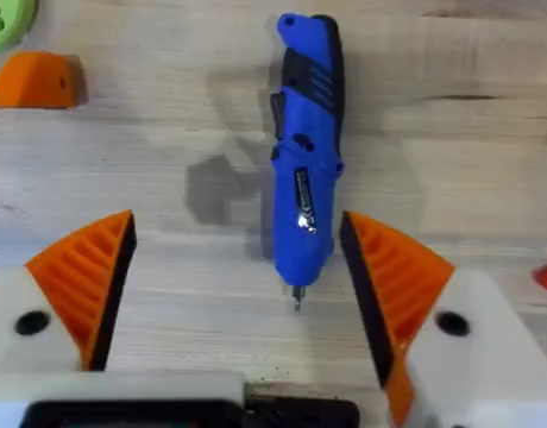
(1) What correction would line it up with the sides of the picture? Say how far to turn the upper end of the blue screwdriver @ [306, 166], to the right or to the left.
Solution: Turn it to the left by 4 deg.
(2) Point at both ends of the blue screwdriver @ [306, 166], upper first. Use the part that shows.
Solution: [316, 13] and [296, 309]
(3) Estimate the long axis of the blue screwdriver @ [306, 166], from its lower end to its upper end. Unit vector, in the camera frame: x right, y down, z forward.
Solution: [0.05, -0.98, -0.19]
